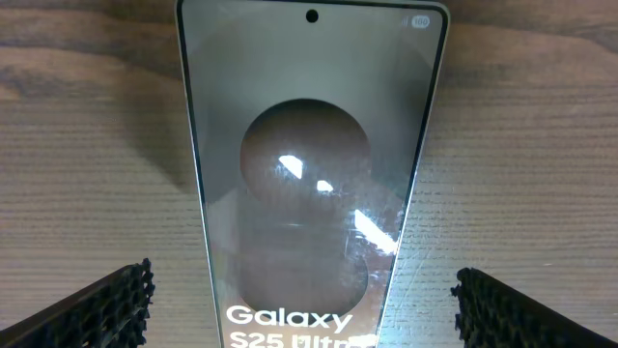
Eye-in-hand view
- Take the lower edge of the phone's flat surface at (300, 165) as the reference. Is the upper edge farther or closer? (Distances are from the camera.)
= closer
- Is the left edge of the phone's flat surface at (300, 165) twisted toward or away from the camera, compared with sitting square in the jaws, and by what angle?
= 1° toward
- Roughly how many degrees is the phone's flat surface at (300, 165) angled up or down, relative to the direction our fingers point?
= 1° down
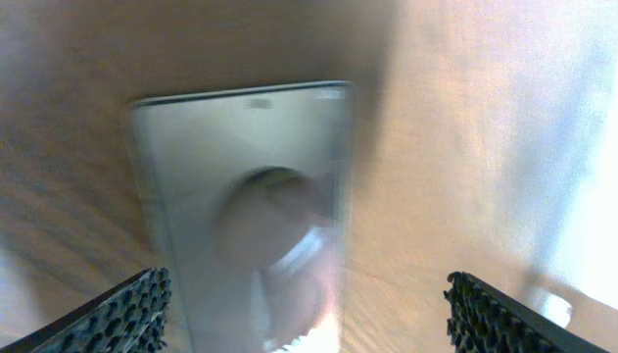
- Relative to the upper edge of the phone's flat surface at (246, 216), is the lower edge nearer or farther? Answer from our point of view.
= farther
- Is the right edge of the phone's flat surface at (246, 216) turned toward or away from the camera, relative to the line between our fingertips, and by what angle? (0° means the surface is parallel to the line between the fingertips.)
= 37° away
